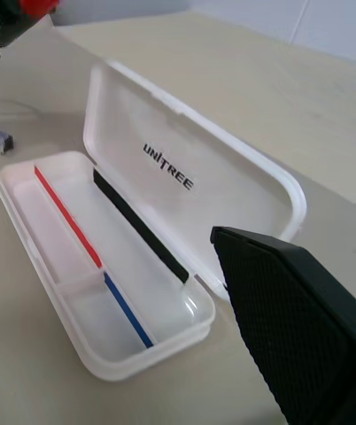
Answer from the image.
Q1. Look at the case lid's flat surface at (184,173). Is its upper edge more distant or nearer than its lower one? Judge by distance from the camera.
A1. Nearer.

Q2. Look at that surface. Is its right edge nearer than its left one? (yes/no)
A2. Yes.

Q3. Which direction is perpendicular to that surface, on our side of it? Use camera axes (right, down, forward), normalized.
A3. (-0.75, 0.23, -0.62)

